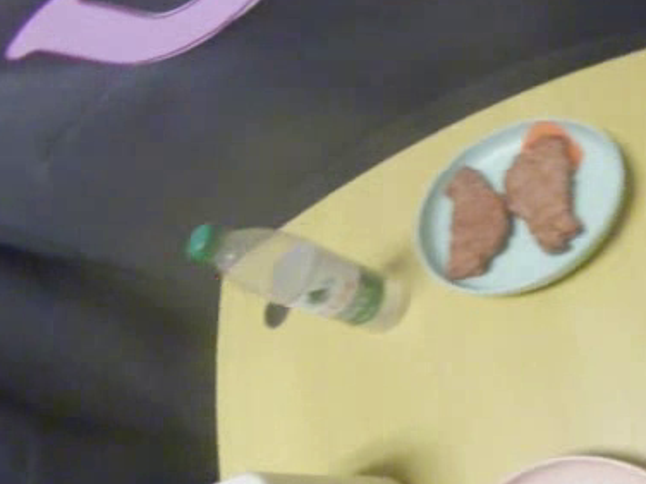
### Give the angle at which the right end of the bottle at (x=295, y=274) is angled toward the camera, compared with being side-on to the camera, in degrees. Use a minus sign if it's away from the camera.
-28

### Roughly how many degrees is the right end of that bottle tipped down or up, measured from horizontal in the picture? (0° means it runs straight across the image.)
20° down.

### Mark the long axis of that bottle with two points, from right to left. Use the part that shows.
(x=401, y=314) and (x=190, y=239)

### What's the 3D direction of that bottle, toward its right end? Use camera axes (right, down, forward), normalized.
[0.79, 0.41, 0.46]

